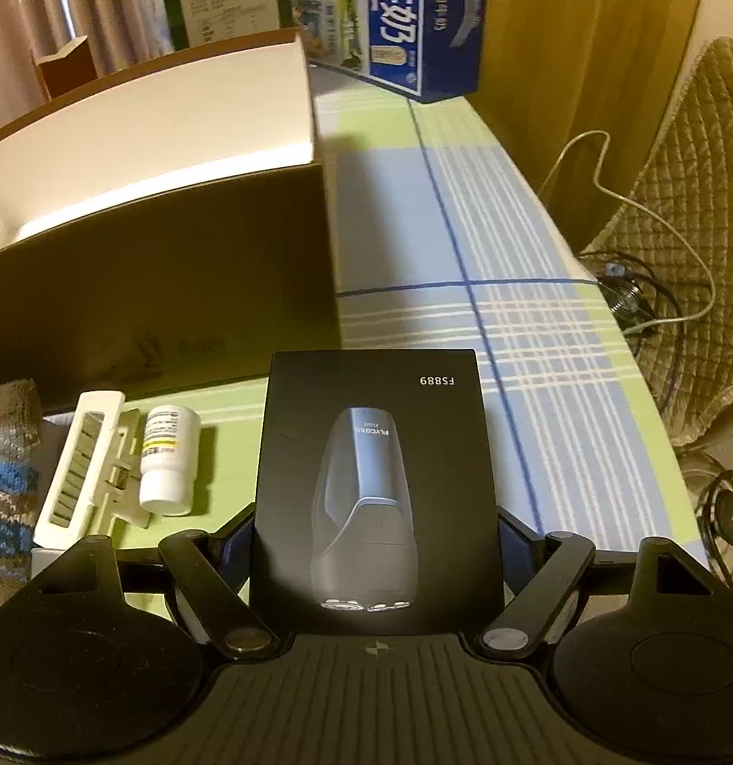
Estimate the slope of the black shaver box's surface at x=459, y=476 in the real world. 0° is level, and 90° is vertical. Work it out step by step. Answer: Normal (right, down, forward): [-0.02, -0.53, -0.85]
Up: [-0.02, -0.52, -0.86]
Result: 1 degree
